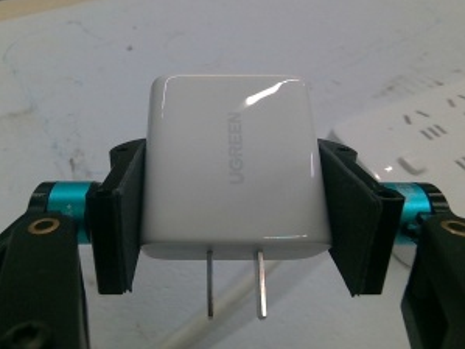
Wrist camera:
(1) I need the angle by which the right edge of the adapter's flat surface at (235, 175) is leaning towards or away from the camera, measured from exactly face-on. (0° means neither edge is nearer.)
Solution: Away by 6°.
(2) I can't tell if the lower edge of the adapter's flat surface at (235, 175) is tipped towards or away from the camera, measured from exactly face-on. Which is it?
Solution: Towards.
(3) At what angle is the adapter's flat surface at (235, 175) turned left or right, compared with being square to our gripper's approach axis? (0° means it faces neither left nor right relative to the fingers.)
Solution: 0°.
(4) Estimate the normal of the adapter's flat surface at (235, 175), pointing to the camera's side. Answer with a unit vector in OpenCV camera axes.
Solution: [0.09, -0.38, -0.92]
